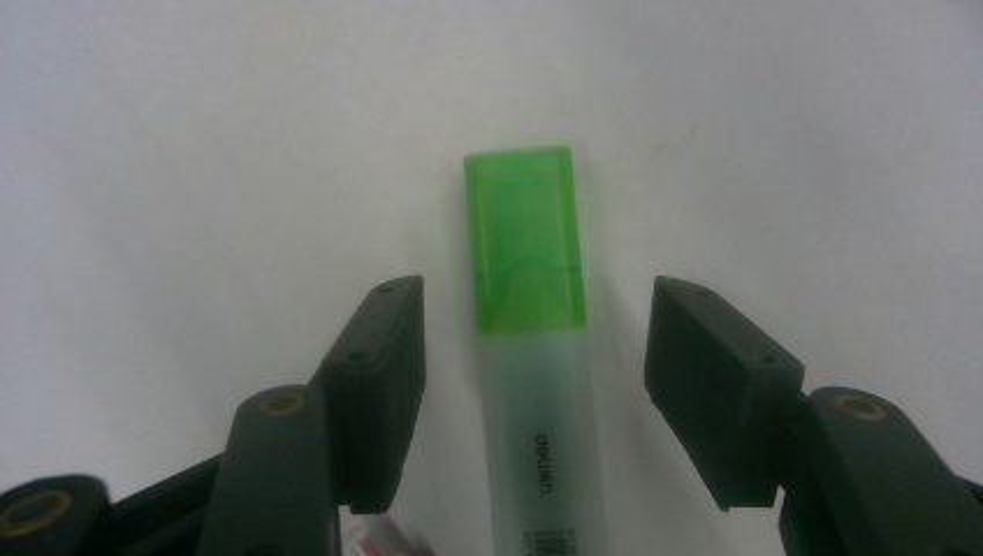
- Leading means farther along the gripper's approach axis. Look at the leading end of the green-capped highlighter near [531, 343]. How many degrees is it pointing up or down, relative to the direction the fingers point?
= 71° up
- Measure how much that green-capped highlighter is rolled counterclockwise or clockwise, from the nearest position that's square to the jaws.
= 5° counterclockwise
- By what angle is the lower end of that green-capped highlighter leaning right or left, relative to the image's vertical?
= 5° right
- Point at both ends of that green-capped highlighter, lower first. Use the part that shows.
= [548, 555] and [515, 150]
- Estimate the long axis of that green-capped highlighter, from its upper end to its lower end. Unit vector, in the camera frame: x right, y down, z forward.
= (0.08, 1.00, -0.03)
